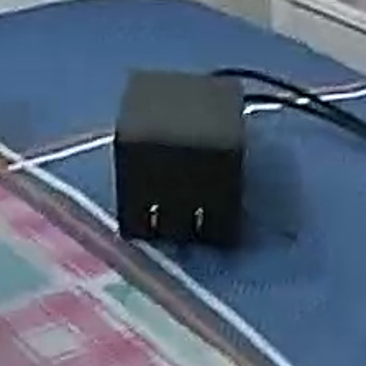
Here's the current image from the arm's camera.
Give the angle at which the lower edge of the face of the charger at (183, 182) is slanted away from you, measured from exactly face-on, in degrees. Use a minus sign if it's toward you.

23

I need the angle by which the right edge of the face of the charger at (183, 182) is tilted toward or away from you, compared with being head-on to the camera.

0 degrees

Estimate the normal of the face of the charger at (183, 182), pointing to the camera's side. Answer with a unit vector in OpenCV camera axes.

[0.01, 0.40, -0.92]

